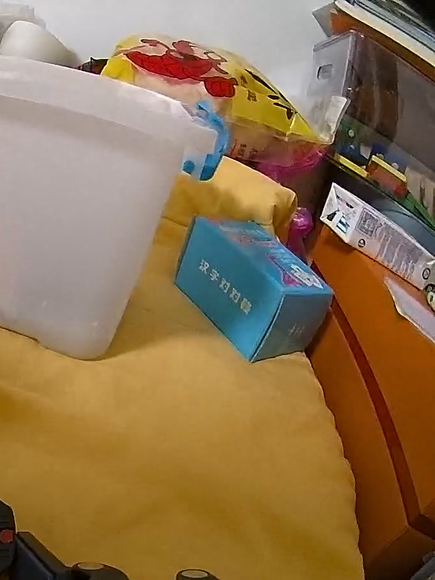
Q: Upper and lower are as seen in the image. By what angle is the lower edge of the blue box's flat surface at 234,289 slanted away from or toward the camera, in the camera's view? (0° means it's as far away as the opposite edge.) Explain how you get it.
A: Normal (right, down, forward): (-0.61, -0.03, -0.79)
Result: 3 degrees toward the camera.
